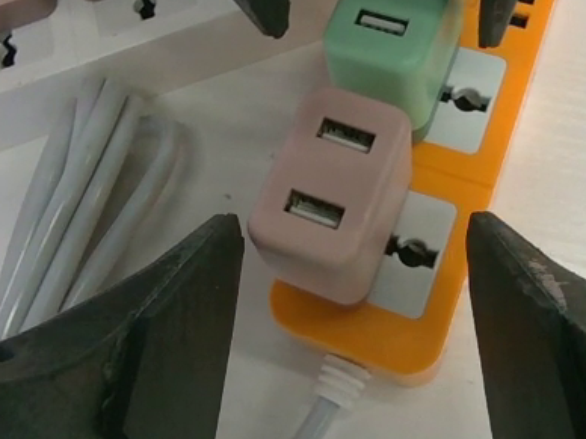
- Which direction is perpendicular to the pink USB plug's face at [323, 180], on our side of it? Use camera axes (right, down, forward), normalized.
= x=-0.16, y=-0.27, z=-0.95
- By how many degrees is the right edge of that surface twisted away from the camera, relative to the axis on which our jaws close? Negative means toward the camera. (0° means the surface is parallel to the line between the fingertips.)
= -4
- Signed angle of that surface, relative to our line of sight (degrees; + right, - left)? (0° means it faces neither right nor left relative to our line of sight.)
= -7
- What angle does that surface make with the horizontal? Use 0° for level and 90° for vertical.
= 3 degrees
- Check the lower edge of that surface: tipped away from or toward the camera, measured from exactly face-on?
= toward
